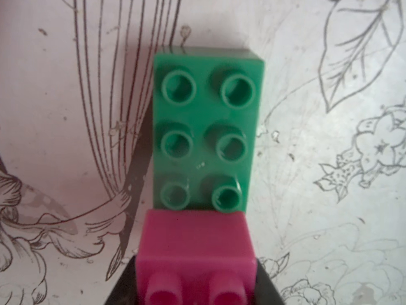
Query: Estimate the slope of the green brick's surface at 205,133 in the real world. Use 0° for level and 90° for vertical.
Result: 3 degrees
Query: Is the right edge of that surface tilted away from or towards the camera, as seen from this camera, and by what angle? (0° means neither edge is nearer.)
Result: Away by 2 degrees
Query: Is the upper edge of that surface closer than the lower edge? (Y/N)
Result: Y
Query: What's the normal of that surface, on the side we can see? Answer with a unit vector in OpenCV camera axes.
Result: [0.02, 0.40, -0.92]
